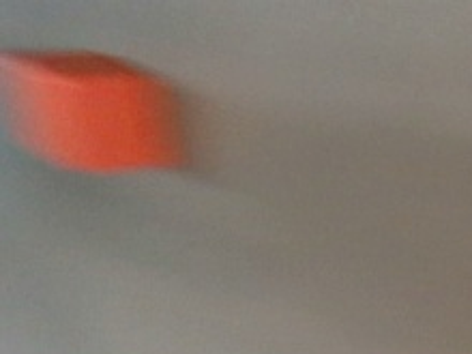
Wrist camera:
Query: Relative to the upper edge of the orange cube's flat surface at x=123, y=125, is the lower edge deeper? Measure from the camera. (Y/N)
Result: Y
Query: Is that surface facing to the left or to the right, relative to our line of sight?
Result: Right
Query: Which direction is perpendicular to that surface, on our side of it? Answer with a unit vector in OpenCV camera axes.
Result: x=0.48, y=0.23, z=-0.85
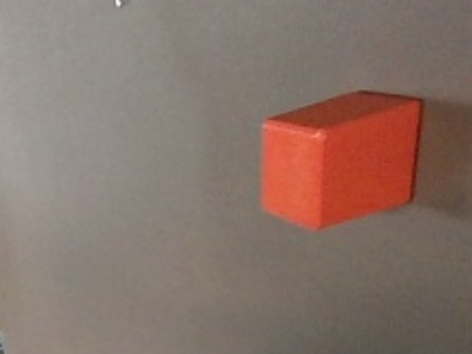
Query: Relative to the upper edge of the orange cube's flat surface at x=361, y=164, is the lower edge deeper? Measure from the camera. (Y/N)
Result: Y
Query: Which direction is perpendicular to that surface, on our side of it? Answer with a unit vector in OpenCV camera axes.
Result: x=0.45, y=0.18, z=-0.88
